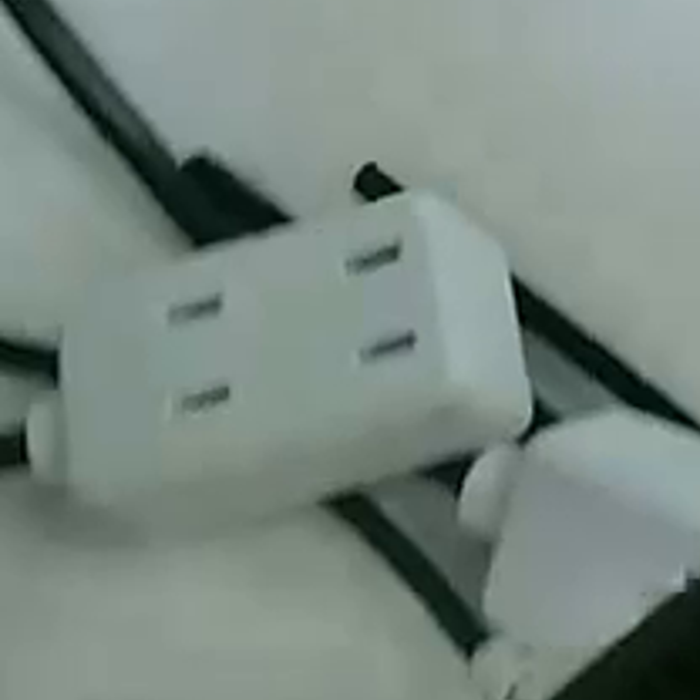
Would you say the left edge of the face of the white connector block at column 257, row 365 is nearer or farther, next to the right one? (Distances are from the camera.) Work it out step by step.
Normal (right, down, forward): (-0.52, -0.21, -0.83)
Result: farther
